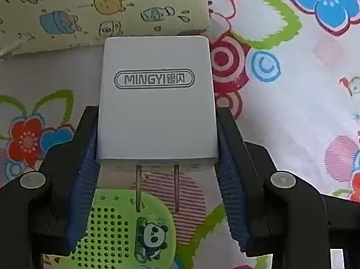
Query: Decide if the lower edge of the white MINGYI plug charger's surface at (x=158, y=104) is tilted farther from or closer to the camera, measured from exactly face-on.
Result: Closer
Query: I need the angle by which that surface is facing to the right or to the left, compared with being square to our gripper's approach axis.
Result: 2° left
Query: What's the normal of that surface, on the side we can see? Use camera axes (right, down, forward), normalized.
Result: (0.04, -0.22, -0.97)
